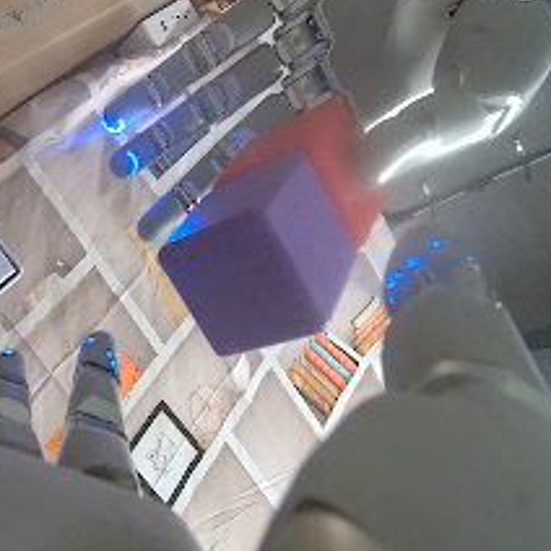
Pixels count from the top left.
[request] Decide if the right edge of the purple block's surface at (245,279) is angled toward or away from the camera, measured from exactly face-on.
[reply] toward
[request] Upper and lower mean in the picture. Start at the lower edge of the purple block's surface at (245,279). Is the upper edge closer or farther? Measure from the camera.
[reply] closer
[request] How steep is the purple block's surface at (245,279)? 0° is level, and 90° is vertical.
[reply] 89 degrees
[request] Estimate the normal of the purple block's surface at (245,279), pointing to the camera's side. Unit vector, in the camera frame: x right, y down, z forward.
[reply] (-0.25, 0.45, -0.86)
